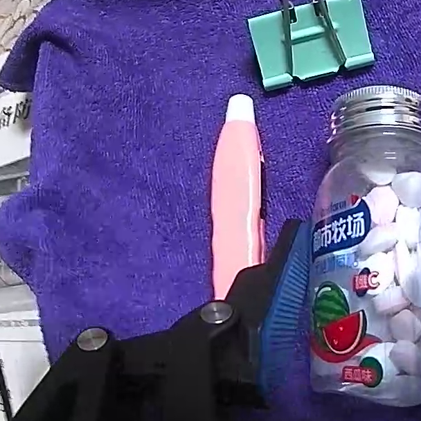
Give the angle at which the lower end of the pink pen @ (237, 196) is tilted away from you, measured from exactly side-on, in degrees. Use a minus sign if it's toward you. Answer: -20
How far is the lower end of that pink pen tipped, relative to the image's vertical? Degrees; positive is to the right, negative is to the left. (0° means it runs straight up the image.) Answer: -2
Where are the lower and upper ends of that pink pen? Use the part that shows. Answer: (236, 299) and (243, 94)
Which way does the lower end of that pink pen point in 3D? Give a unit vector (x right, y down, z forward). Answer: x=-0.06, y=0.96, z=-0.28
